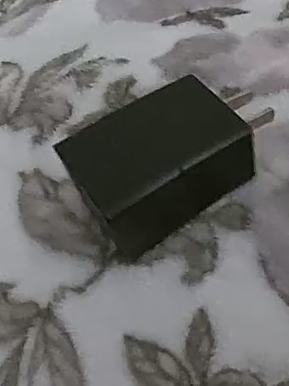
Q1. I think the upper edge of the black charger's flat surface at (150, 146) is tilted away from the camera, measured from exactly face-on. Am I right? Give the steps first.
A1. Normal (right, down, forward): x=-0.20, y=-0.57, z=-0.79
Result: Yes.

